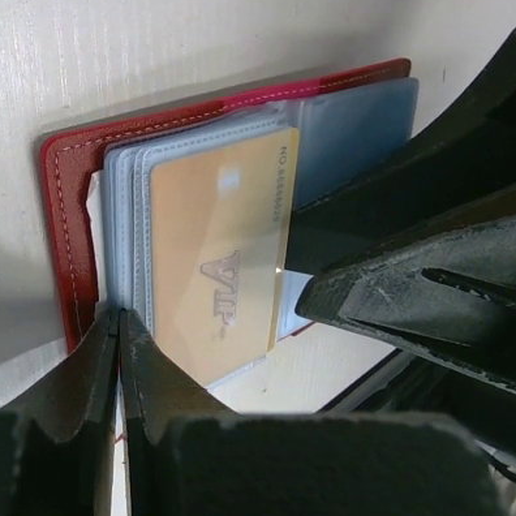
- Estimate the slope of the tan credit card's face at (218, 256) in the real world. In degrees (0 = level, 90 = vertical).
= 4 degrees.
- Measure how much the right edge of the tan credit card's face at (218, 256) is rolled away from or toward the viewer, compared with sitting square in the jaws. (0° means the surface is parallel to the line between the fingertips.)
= Away by 36 degrees.
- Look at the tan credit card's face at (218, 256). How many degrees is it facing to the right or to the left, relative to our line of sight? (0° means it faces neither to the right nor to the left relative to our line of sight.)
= Right by 49 degrees.
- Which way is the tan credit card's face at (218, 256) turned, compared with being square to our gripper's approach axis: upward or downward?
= Up.
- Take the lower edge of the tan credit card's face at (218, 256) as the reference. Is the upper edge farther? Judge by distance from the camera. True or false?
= False.
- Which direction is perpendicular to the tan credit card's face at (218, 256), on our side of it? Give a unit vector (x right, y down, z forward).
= [0.75, 0.33, -0.57]
